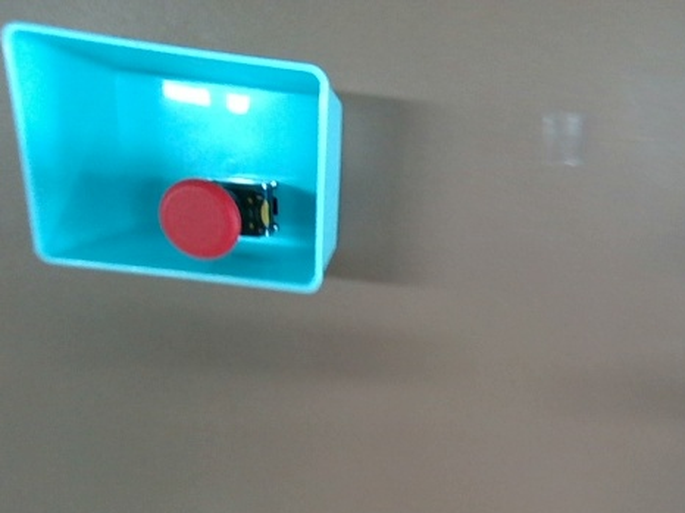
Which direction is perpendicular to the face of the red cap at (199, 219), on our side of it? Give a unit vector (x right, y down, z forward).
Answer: [-0.15, 0.15, -0.98]
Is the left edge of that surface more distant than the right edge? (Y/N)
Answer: Y
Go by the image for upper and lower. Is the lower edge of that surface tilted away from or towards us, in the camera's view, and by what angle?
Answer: 6 degrees away
